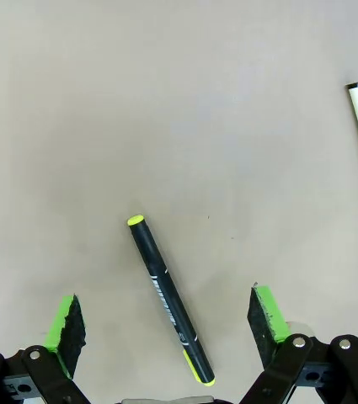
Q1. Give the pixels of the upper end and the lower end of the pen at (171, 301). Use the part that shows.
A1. (134, 215) and (210, 385)

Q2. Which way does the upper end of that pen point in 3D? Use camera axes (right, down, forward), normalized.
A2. [-0.35, -0.91, -0.24]

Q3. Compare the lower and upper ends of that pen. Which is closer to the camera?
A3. upper

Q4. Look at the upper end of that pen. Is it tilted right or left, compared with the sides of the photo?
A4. left

